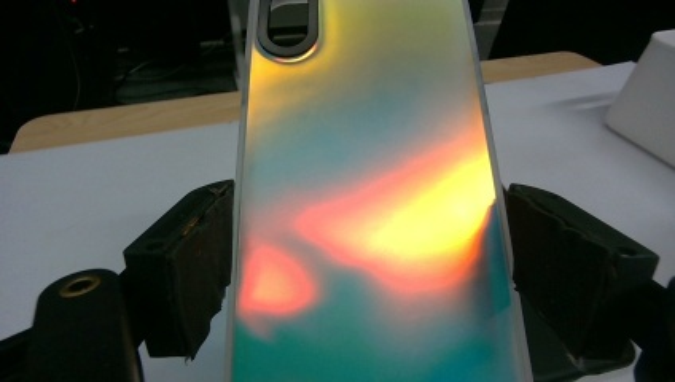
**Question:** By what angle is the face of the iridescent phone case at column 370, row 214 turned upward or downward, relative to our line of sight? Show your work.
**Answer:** Normal (right, down, forward): [0.02, -0.21, -0.98]
Result: 9 deg up

